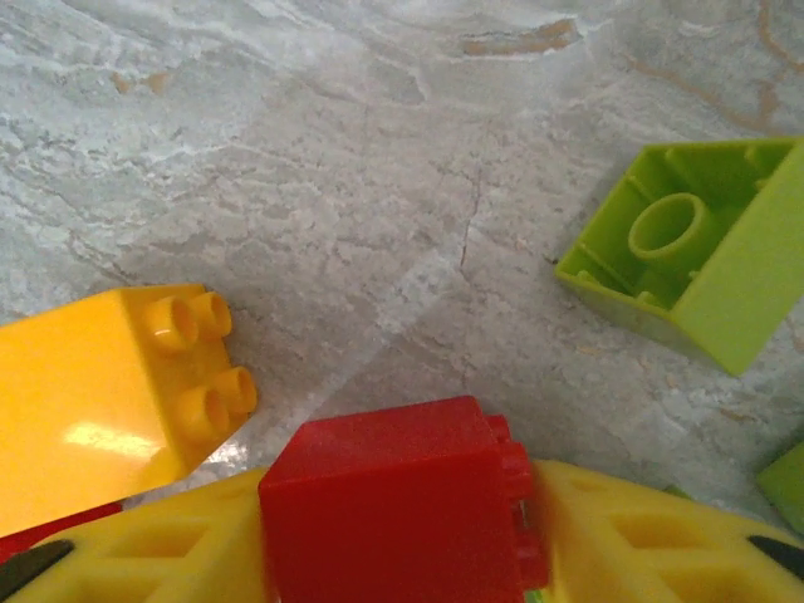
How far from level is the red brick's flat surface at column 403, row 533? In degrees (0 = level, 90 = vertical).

3 deg

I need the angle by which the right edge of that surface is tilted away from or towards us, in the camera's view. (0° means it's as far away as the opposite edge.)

2 deg away

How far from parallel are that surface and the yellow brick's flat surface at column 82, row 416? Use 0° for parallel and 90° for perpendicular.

2 deg

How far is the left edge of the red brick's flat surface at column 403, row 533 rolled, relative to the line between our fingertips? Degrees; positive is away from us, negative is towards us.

-2

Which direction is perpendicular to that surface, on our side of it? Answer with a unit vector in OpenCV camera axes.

(0.03, 0.06, -1.00)

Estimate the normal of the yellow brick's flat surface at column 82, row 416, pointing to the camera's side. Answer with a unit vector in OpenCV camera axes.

(-0.01, 0.05, -1.00)

